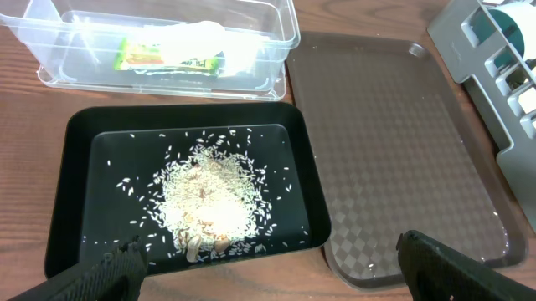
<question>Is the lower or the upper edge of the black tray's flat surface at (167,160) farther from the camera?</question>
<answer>the upper edge</answer>
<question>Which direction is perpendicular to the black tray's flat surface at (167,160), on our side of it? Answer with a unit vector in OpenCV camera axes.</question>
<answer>(0.20, -0.45, -0.87)</answer>
